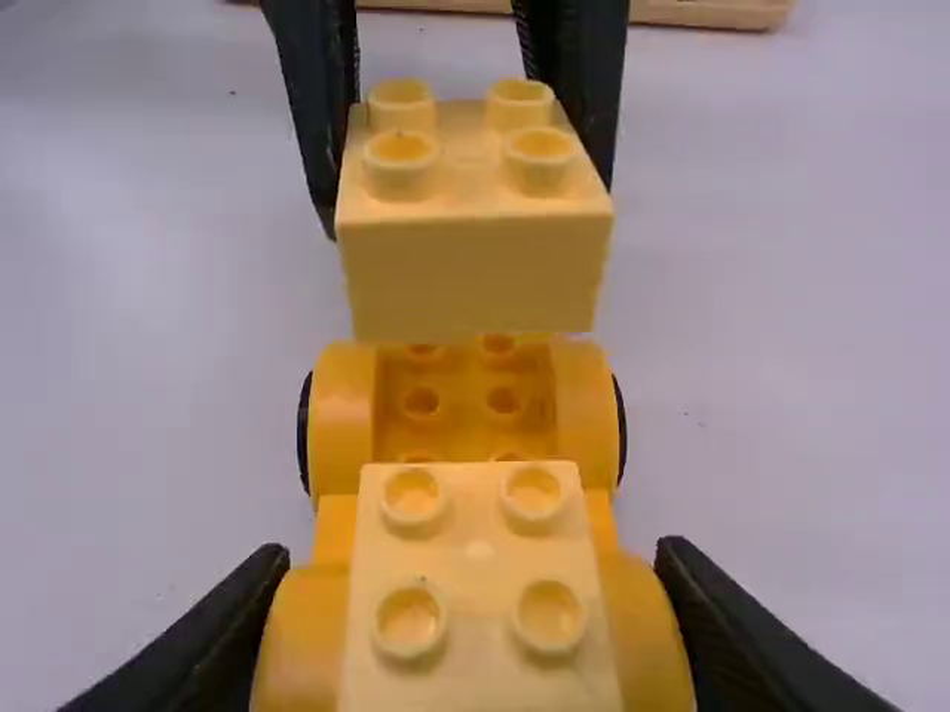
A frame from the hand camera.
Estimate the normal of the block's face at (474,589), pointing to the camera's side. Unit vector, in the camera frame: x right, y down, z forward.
x=0.01, y=-0.73, z=-0.68
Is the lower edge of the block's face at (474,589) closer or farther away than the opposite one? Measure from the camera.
closer
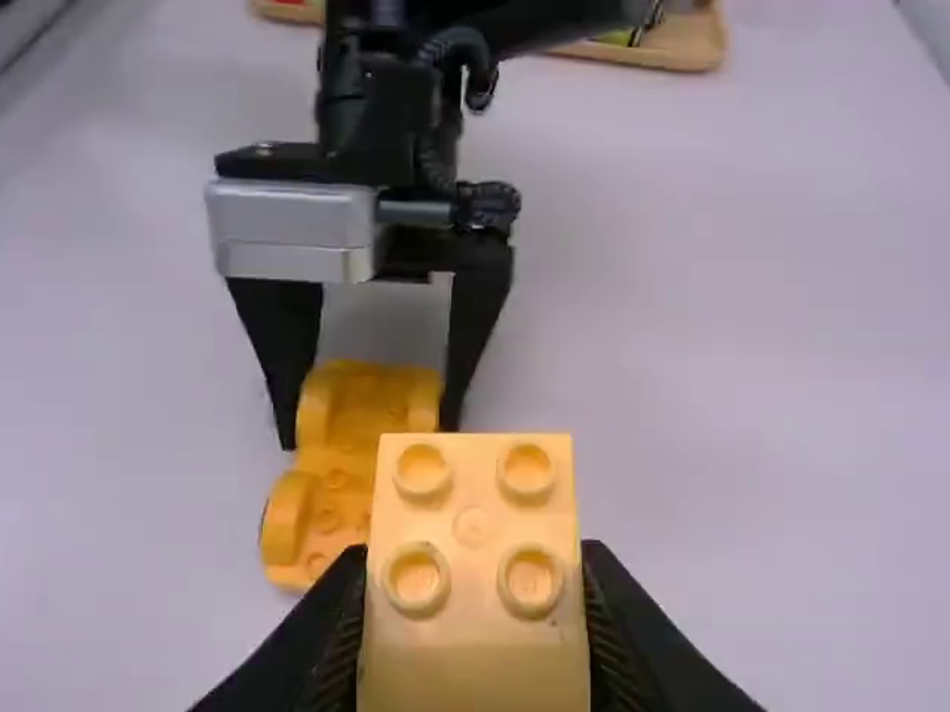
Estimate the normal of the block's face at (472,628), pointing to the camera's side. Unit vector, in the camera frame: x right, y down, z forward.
x=-0.03, y=-0.49, z=-0.87
